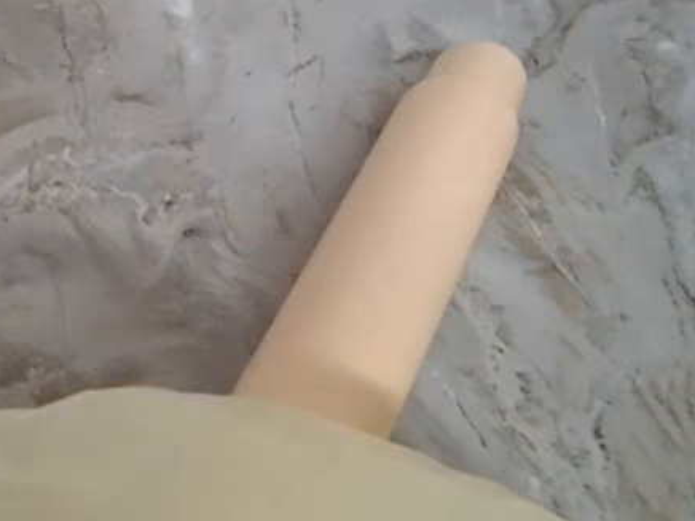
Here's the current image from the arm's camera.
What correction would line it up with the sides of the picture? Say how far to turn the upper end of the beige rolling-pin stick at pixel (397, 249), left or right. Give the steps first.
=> Ends: upper (501, 47); lower (302, 432)
Result: Turn it left by 27 degrees
